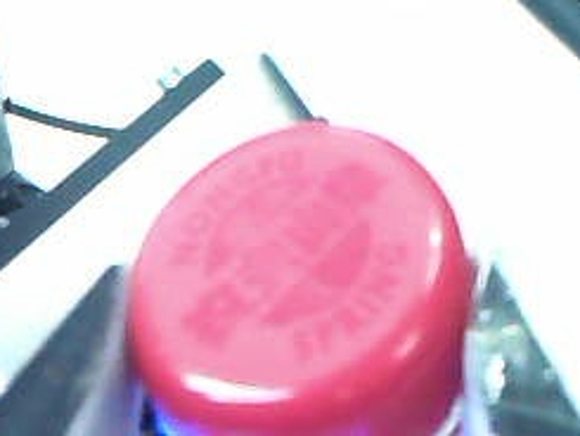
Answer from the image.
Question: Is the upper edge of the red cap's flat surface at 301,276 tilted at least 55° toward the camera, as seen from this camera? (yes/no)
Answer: no

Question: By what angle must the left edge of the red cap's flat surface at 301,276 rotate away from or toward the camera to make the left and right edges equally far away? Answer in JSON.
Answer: {"turn": "toward", "degrees": 7}

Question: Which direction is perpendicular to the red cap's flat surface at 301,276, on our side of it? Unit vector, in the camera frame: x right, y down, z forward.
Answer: [-0.10, -0.62, -0.78]

